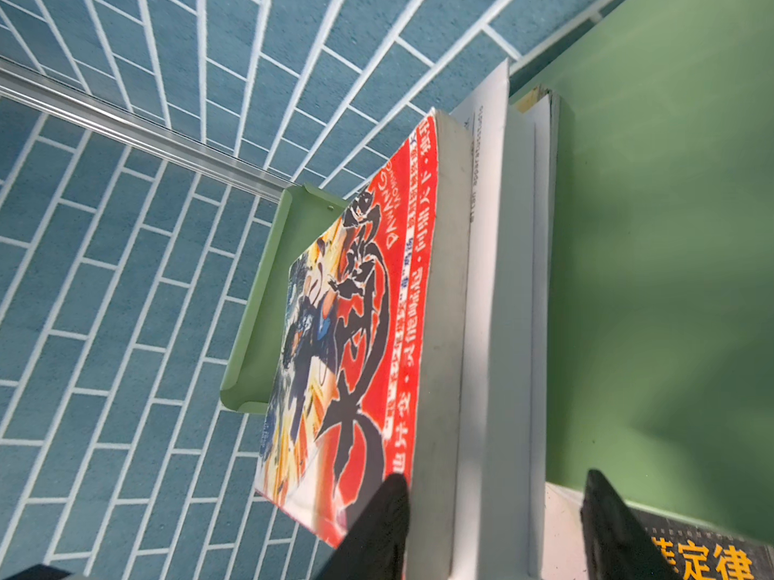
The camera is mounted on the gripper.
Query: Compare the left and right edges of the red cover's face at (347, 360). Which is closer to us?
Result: right
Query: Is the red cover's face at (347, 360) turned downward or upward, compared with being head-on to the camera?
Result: up
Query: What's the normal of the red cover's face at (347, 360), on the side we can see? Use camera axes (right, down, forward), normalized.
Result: (-0.90, -0.22, -0.38)
